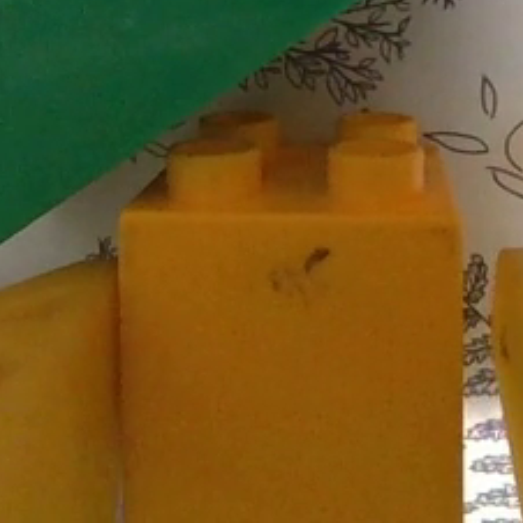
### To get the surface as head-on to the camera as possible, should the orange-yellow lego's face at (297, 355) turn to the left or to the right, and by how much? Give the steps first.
Normal (right, down, forward): x=-0.12, y=0.33, z=-0.94
Result: turn it right by 5°

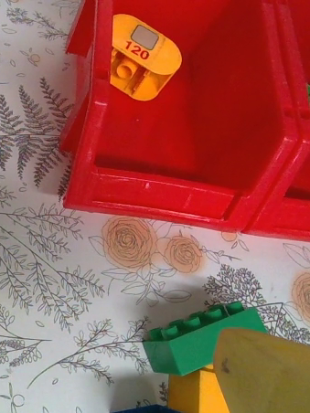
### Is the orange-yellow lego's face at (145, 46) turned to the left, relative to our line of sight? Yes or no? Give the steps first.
Normal (right, down, forward): x=0.48, y=-0.33, z=-0.81
Result: no

